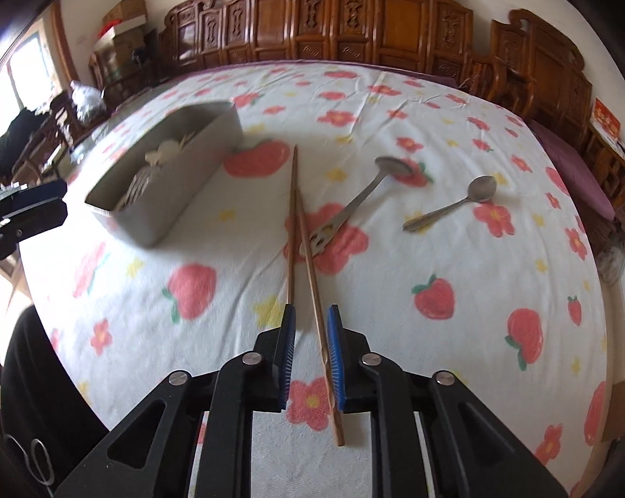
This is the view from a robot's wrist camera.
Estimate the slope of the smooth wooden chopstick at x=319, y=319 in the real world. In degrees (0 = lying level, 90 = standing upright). 1°.
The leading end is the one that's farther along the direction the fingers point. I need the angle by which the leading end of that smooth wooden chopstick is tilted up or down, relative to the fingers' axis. Up by 43°.
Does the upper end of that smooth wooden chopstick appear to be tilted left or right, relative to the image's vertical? Left.
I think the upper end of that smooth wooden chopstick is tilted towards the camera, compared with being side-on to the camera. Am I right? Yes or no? No.
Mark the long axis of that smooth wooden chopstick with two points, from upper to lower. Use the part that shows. x=297, y=189 and x=340, y=446
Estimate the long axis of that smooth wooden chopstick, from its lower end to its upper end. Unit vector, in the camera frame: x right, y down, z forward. (-0.15, -0.83, 0.54)
